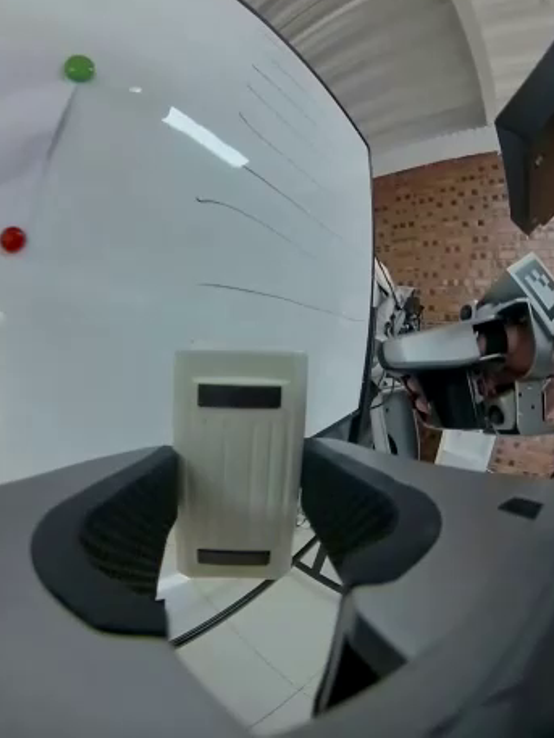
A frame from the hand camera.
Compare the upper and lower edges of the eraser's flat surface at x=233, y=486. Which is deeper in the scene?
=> lower
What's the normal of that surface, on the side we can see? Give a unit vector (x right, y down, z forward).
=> (0.18, 0.11, -0.98)
